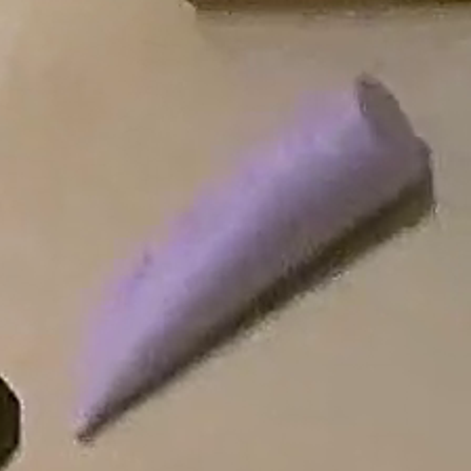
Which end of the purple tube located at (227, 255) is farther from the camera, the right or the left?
The left end.
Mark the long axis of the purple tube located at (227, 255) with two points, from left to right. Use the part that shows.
(62, 411) and (399, 106)
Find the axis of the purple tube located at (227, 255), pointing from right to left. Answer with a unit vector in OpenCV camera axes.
[-0.70, 0.57, 0.42]
